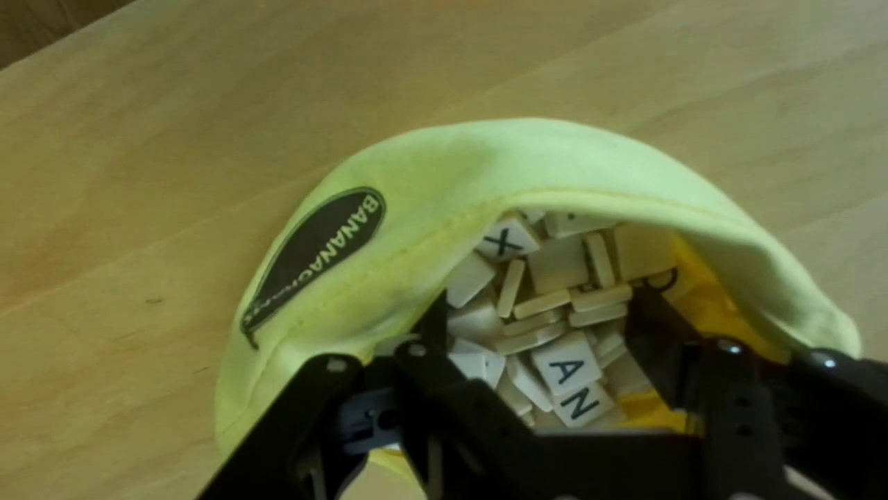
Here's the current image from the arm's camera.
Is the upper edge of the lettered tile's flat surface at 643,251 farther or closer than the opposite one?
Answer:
Closer.
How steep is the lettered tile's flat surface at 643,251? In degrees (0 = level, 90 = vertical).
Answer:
5°.
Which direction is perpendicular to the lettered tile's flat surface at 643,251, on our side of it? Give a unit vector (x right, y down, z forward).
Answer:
(-0.02, 0.34, -0.94)
